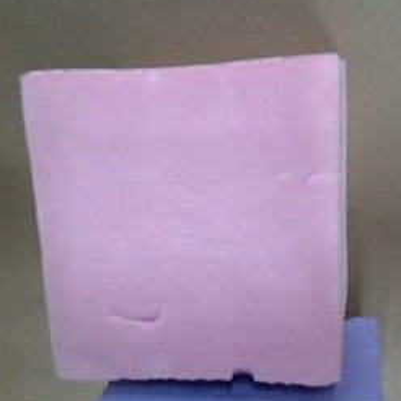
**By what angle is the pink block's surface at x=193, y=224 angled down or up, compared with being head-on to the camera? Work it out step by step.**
Normal (right, down, forward): (-0.27, 0.15, -0.95)
Result: 11° down.

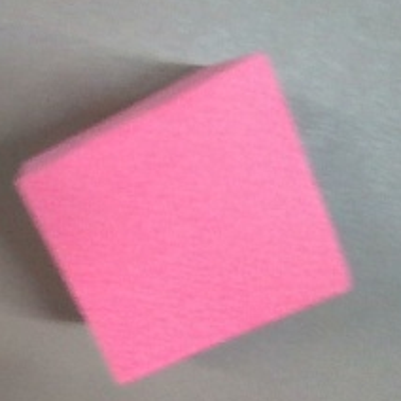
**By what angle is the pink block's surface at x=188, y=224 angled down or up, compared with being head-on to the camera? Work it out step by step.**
Normal (right, down, forward): (0.18, 0.13, -0.97)
Result: 9° down.

